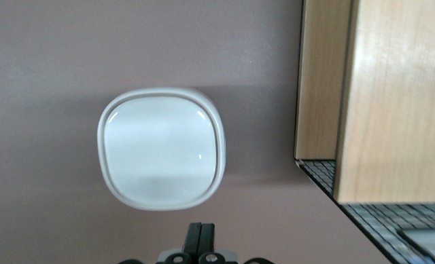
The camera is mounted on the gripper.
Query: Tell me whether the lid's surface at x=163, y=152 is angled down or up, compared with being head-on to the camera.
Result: Down
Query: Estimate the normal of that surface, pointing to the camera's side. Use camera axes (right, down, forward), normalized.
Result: [0.05, 0.16, -0.99]
